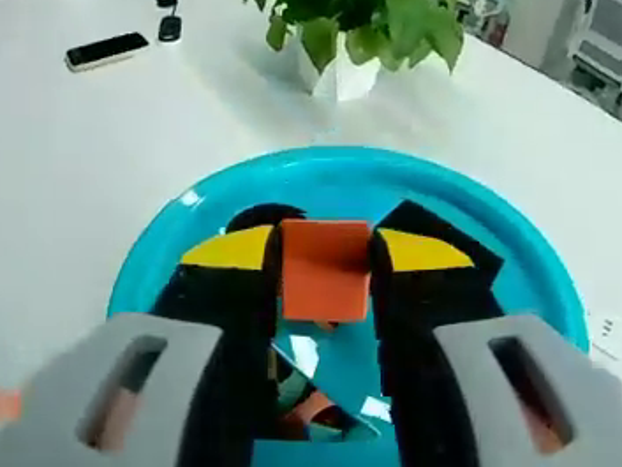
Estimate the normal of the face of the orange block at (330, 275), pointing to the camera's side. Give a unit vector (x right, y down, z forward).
[0.11, 0.06, -0.99]

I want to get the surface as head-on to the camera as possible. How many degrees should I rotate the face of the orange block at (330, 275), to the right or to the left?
Turn it to the left by 9°

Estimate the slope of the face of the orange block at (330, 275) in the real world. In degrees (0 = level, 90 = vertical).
38°

